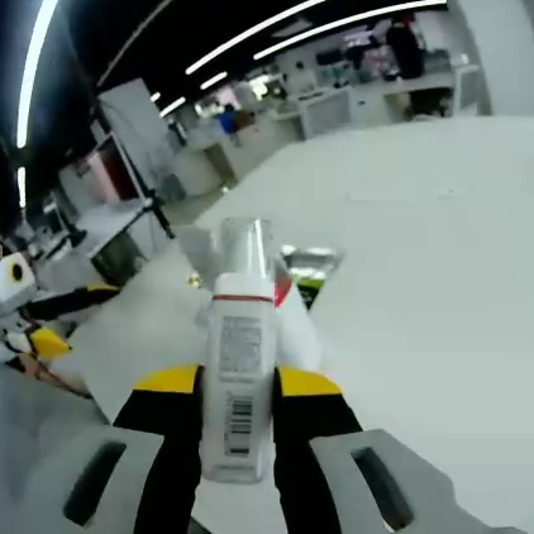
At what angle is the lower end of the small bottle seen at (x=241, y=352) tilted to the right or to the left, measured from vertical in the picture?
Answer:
To the left by 2 degrees
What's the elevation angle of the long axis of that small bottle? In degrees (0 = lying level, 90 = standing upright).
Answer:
29 degrees
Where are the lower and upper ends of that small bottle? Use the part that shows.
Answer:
(x=236, y=482) and (x=246, y=219)
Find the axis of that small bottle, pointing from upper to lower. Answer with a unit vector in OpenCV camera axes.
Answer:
[0.01, 0.92, -0.39]
